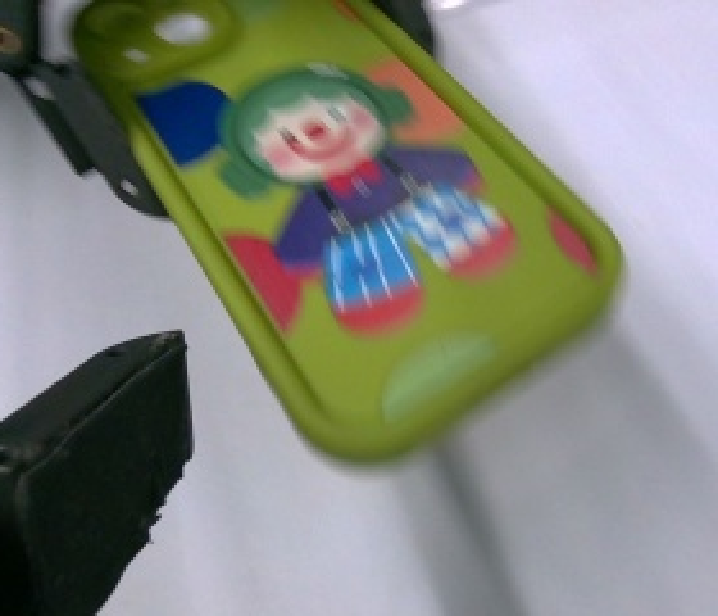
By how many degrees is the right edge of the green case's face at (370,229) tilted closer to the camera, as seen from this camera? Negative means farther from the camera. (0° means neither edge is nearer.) 6
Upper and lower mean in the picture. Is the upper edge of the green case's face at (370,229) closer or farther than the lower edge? farther
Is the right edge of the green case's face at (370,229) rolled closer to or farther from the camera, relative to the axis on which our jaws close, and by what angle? 2 degrees closer to the camera
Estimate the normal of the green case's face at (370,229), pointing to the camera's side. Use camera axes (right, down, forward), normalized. x=-0.10, y=-0.46, z=-0.88
